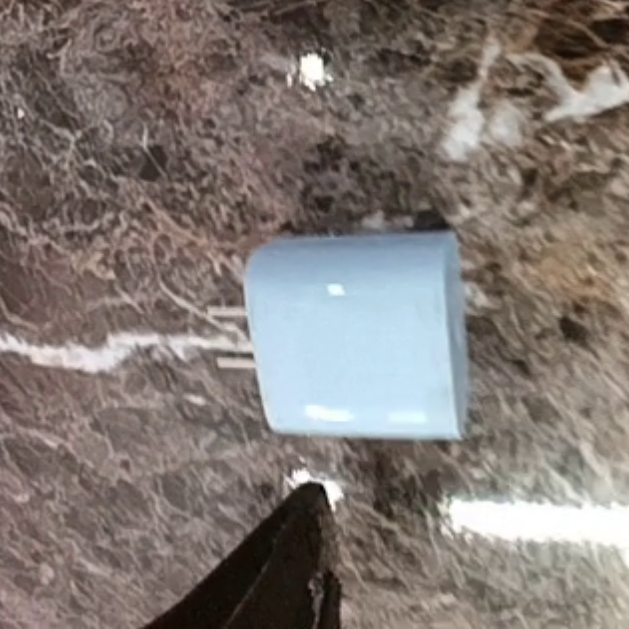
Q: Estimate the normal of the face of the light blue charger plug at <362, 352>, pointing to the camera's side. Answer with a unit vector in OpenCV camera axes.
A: (-0.29, 0.34, -0.89)
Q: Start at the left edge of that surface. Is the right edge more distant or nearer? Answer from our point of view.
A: Nearer
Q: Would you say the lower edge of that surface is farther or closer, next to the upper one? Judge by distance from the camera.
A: Farther
